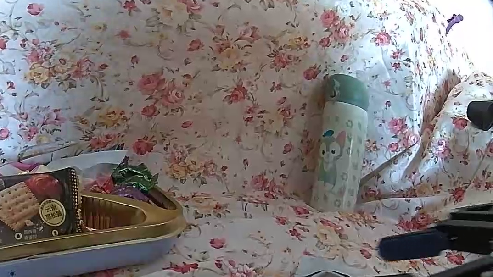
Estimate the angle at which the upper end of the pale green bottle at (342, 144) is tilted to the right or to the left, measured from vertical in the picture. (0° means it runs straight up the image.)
right by 6°
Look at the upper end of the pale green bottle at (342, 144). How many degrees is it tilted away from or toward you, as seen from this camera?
away by 8°
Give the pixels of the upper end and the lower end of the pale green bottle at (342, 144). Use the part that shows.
(346, 74) and (332, 214)
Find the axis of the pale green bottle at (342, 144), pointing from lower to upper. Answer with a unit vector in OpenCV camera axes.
(0.13, -0.99, 0.09)
